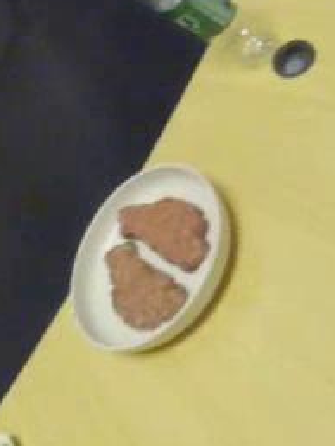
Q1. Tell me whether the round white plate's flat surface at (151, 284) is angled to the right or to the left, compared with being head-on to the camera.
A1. Left.

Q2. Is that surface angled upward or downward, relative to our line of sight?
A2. Up.

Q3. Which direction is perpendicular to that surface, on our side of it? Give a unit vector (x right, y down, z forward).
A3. (-0.69, -0.40, -0.61)

